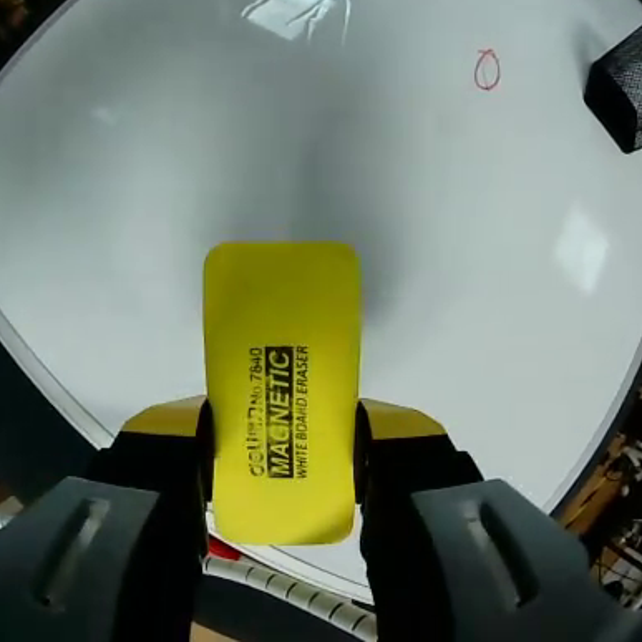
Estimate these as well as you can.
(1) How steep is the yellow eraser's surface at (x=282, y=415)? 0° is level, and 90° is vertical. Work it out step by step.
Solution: Normal (right, down, forward): x=0.13, y=0.02, z=-0.99
Up: x=0.11, y=0.11, z=-0.99
Result: 5 degrees
